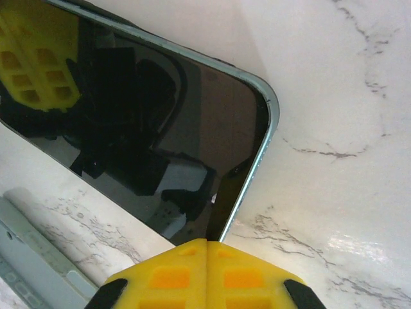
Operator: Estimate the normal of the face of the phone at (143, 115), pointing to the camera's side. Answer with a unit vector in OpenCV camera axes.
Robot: [-0.42, 0.29, -0.86]
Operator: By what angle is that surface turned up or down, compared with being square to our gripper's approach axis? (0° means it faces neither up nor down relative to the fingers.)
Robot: up by 6°
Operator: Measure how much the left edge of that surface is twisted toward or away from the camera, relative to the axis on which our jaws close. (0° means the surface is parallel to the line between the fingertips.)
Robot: away from the camera by 24°
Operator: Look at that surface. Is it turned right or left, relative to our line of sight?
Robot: left
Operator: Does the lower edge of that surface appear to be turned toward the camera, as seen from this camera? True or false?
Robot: false
